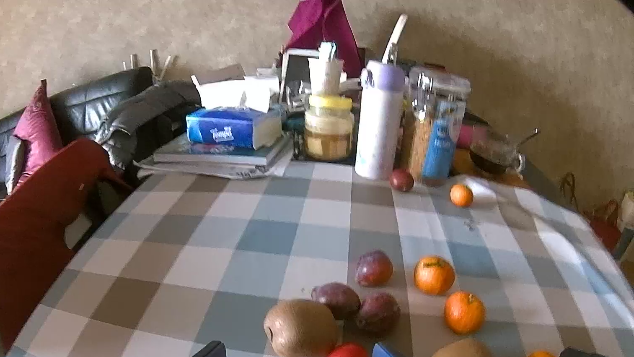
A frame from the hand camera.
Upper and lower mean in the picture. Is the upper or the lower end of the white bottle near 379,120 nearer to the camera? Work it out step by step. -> Ends: upper 385,62; lower 372,179
Axis, lower to upper (right, down, forward): [0.04, -0.90, -0.42]
Result: upper
